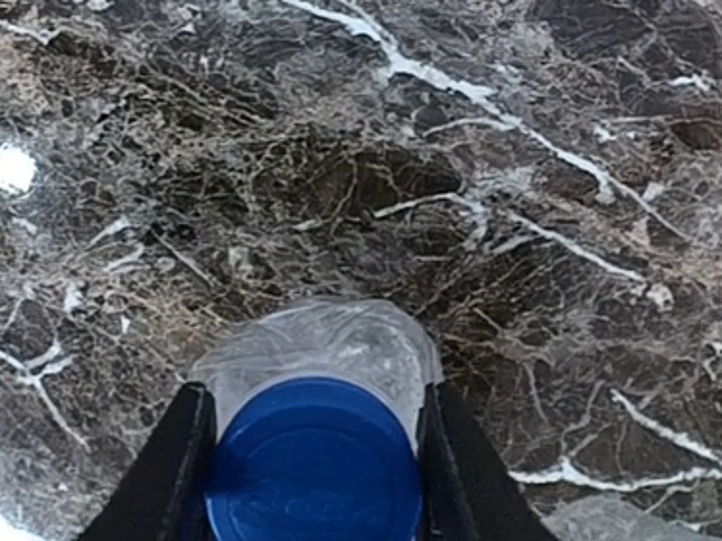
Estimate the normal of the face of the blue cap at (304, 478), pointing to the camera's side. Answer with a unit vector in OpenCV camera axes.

[0.03, -0.10, -0.99]

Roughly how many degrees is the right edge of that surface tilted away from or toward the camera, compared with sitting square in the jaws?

1° toward the camera.

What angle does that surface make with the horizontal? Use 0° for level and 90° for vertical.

3°.

